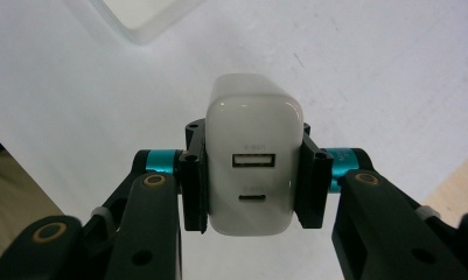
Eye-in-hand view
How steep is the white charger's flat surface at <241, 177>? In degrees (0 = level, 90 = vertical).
20°

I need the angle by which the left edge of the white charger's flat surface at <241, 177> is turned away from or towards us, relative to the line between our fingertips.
0°

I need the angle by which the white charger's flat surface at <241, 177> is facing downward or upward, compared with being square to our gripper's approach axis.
1° down

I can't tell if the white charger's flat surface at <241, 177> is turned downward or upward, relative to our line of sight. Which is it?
Down

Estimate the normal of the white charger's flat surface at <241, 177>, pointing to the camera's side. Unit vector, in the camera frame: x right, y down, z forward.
x=0.05, y=0.31, z=-0.95

